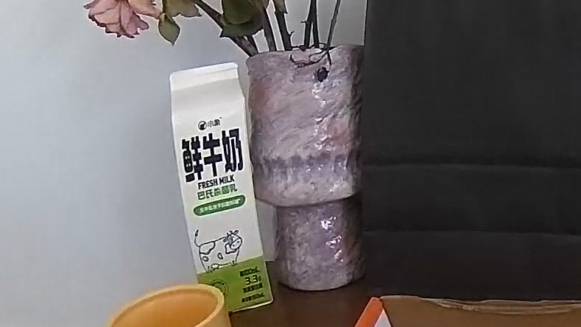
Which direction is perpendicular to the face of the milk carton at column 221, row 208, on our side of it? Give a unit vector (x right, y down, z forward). [0.22, 0.11, -0.97]
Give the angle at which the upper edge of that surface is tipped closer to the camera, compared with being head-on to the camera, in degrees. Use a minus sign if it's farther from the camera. 10
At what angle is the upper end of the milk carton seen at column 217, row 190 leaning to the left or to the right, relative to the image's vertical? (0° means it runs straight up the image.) 8° left
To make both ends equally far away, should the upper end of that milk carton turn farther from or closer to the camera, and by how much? turn it 9° farther from the camera
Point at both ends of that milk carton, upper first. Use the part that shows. column 207, row 66 and column 240, row 312
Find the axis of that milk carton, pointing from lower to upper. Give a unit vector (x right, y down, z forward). [-0.12, -0.98, -0.13]
